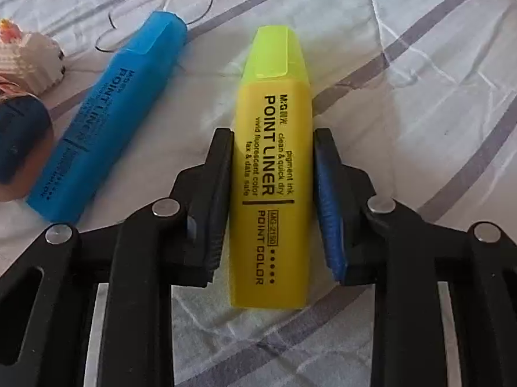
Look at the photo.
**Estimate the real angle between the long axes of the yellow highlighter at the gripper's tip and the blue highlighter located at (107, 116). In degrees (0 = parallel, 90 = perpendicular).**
16°

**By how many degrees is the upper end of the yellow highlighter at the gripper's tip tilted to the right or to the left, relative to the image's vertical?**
2° right

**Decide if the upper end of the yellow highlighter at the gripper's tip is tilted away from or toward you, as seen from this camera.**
Away

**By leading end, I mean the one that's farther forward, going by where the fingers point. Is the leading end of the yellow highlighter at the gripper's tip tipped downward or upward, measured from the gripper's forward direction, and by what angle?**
35° up

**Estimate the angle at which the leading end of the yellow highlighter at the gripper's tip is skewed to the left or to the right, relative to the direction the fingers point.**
3° right

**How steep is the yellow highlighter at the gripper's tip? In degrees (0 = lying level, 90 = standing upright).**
4°

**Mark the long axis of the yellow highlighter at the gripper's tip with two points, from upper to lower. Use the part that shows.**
(276, 25) and (264, 308)

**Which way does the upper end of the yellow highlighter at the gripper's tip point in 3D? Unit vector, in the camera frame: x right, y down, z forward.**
x=0.05, y=-0.95, z=0.29

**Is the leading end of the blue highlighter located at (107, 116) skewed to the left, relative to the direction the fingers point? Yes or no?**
No

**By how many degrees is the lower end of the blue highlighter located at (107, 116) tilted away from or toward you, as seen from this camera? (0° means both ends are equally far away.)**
18° toward

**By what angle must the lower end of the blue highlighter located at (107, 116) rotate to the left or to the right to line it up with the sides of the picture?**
Turn it 32° right

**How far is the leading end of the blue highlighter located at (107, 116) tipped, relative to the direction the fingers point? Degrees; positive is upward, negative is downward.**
35

